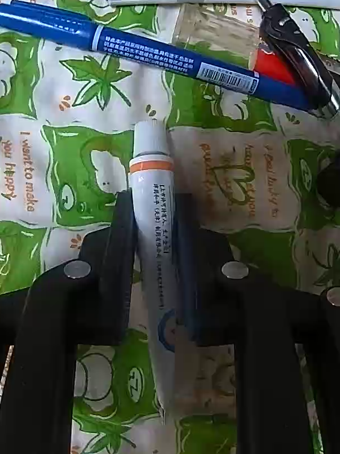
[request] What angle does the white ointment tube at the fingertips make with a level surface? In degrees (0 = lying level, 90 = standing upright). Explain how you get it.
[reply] Ends: upper [146, 119]; lower [168, 414]
Axis, lower to upper (right, down, forward): [-0.08, -0.99, -0.07]
Up: [0.18, 0.00, -0.98]
Result: 3°
